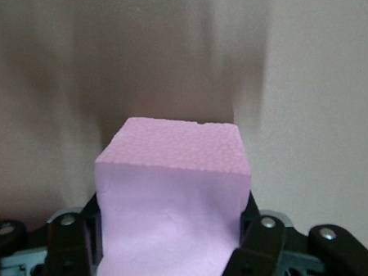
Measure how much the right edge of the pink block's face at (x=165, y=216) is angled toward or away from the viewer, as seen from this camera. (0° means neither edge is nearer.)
toward by 6 degrees
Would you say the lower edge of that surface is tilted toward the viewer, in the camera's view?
no
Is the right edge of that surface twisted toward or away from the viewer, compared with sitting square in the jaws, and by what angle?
0 degrees
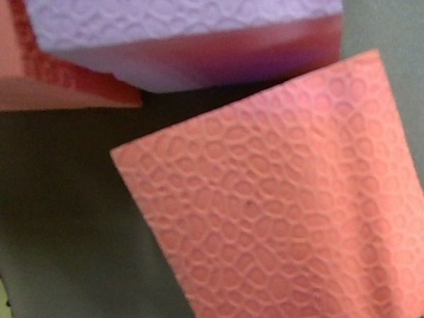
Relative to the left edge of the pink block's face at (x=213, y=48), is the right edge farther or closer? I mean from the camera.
farther
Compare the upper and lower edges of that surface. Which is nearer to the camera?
upper
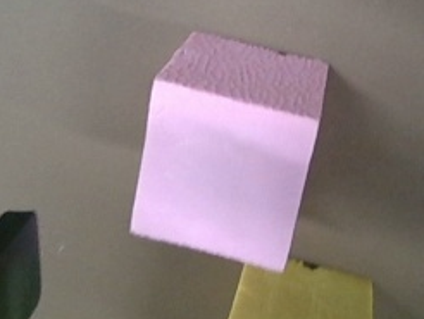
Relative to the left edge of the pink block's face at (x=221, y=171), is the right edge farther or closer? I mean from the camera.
closer
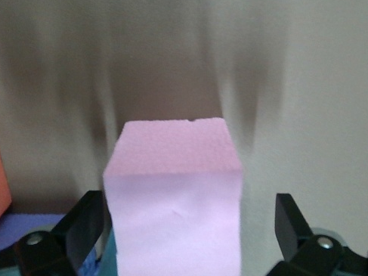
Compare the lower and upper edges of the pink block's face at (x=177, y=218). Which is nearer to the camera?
upper
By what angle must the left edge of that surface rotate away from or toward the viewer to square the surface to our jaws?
turn it away from the viewer by 6 degrees
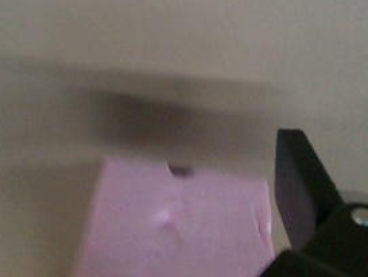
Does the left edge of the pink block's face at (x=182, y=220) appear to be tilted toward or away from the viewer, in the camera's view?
toward
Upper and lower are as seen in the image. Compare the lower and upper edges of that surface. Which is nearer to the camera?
lower
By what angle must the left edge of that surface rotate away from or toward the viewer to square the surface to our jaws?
turn it away from the viewer by 6 degrees
